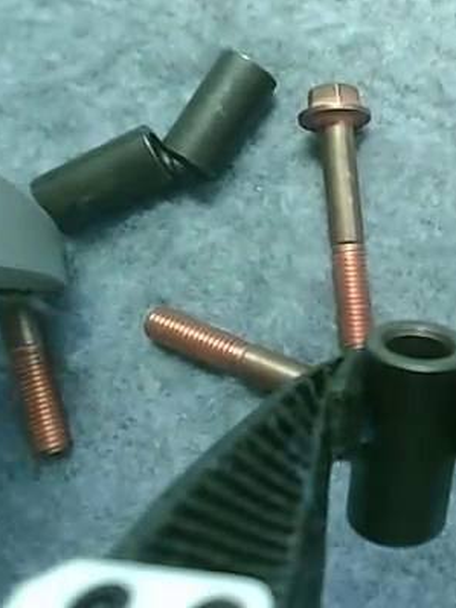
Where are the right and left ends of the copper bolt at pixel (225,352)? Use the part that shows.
(301,382) and (145,319)
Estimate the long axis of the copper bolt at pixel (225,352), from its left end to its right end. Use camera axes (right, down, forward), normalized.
x=0.86, y=0.37, z=-0.36
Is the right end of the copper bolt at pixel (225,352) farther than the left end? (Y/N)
N
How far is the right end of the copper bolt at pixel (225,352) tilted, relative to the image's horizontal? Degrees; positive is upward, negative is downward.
-22
